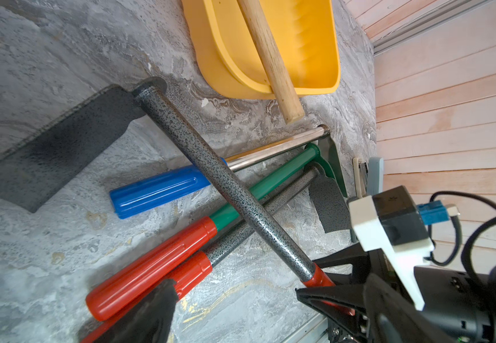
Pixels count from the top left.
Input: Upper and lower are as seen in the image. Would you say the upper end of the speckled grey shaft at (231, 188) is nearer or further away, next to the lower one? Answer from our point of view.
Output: Nearer.
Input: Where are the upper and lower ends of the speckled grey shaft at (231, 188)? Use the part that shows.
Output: (142, 89) and (312, 277)
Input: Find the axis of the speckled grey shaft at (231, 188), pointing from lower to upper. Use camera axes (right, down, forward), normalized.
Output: (-0.67, -0.73, -0.10)
